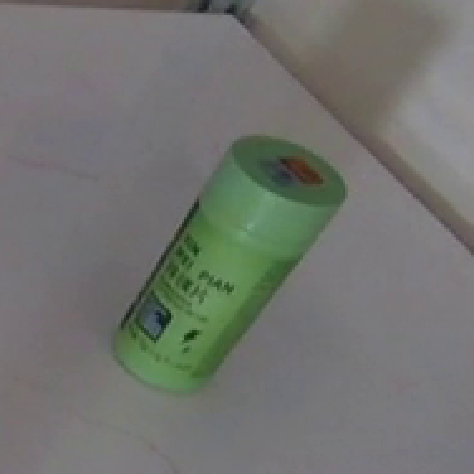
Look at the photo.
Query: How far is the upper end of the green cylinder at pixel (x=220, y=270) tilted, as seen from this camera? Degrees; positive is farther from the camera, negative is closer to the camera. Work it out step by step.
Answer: Ends: upper (x=300, y=147); lower (x=147, y=382)
Axis, lower to upper (right, down, forward): x=0.45, y=-0.78, z=-0.43
Result: -28
